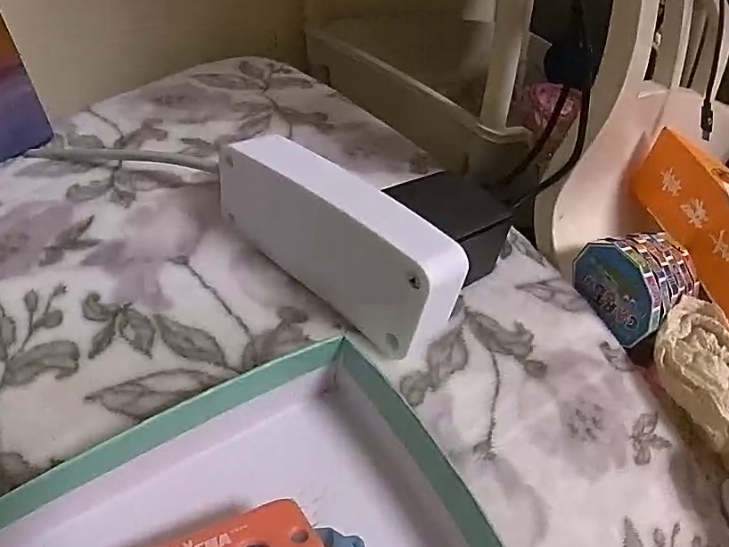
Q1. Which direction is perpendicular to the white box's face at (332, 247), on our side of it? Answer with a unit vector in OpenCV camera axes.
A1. (-0.65, 0.33, -0.69)

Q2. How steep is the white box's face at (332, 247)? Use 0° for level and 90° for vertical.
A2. 83°.

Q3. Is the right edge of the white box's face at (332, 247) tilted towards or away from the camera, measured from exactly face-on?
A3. Towards.

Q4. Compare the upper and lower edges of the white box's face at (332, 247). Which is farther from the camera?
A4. Lower.

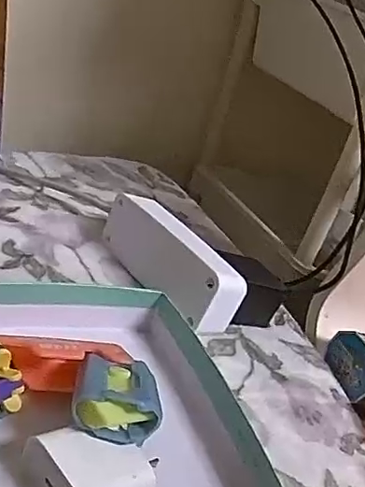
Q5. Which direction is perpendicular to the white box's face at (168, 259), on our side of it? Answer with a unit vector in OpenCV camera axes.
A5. (-0.69, -0.11, -0.72)

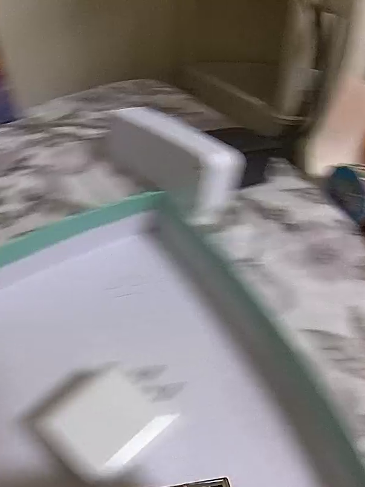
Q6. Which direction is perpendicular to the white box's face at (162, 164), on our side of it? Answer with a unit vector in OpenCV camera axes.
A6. (-0.74, 0.30, -0.60)

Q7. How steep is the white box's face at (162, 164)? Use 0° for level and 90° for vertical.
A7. 83°.

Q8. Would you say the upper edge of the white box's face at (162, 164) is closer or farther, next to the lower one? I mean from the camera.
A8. Closer.

